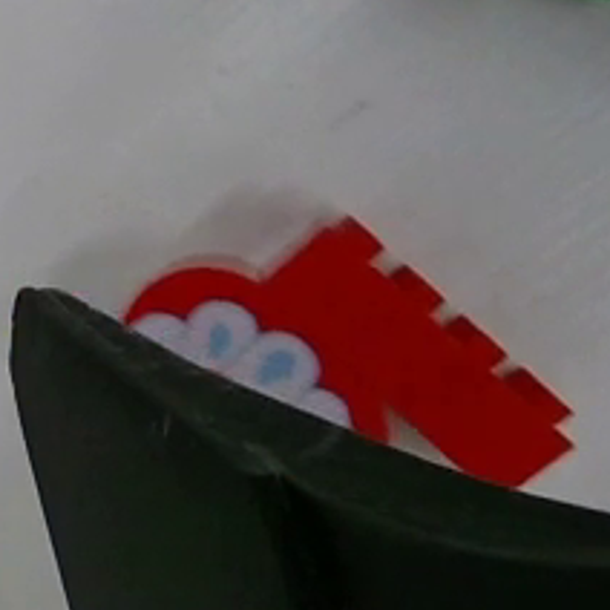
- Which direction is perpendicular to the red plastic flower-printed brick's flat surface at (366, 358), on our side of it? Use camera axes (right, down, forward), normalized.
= (0.08, 0.08, -0.99)
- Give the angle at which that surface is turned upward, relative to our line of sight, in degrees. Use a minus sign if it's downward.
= -7
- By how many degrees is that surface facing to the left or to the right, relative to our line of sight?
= To the right by 7°.
